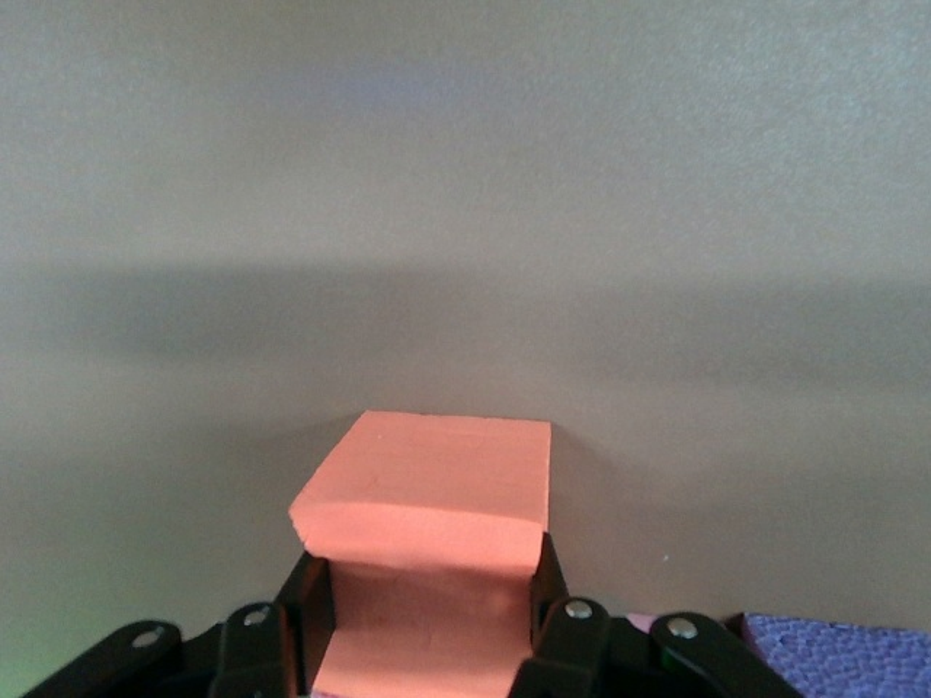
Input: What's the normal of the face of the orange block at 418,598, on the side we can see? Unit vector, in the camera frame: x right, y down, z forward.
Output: [-0.13, 0.24, -0.96]
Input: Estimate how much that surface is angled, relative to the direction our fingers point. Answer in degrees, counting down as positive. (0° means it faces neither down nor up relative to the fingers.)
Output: 8
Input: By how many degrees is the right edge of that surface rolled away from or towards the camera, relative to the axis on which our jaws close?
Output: 8 degrees towards
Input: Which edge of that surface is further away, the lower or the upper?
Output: lower
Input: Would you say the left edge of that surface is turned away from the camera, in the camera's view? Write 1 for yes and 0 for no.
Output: 1
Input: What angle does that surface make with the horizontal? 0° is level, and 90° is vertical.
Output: 1 degree
